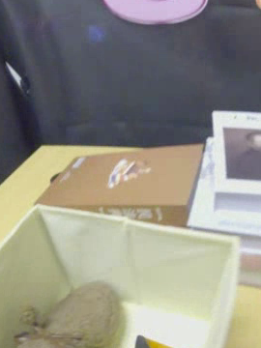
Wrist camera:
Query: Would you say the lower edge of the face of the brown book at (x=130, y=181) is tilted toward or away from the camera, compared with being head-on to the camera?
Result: Toward.
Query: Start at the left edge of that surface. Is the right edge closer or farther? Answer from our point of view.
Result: Closer.
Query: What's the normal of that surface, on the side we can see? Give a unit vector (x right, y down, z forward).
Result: (-0.28, -0.84, -0.47)
